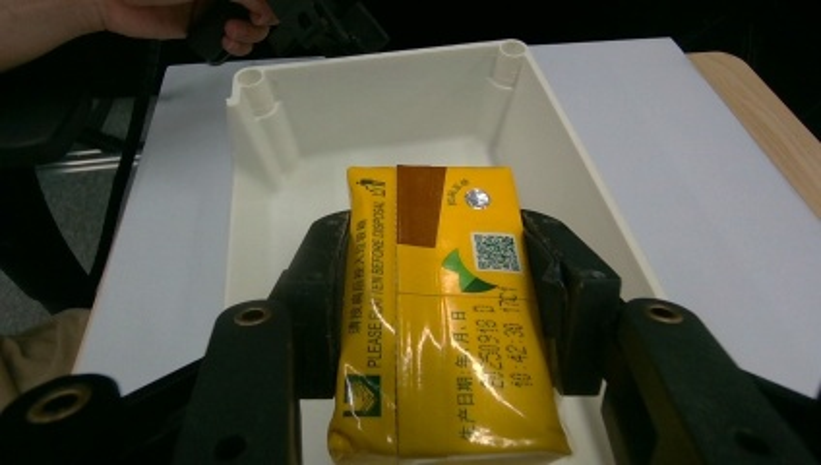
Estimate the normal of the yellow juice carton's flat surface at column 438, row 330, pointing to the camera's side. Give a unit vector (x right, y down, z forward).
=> [0.04, -0.54, -0.84]
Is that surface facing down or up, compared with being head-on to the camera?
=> Up
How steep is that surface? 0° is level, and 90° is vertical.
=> 2°
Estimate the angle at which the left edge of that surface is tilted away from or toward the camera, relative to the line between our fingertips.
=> Toward the camera by 2°
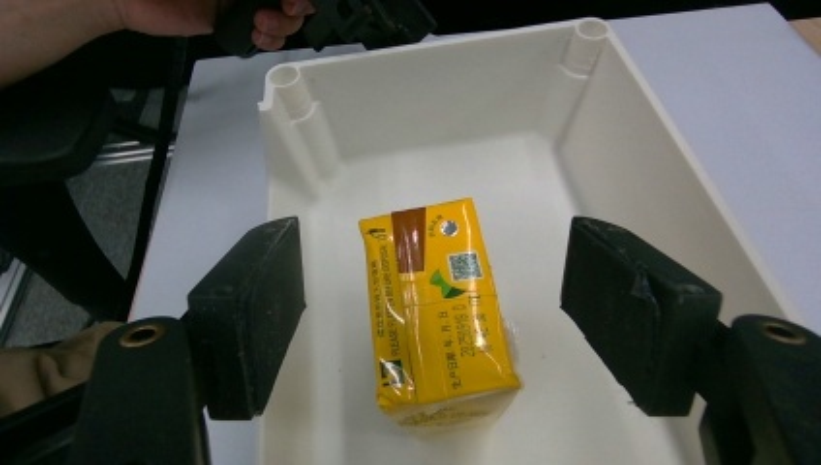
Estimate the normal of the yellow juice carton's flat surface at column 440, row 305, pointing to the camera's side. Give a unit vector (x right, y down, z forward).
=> [-0.11, -0.48, -0.87]
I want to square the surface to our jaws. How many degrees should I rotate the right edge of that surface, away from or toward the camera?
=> Turn it away from the camera by 7°
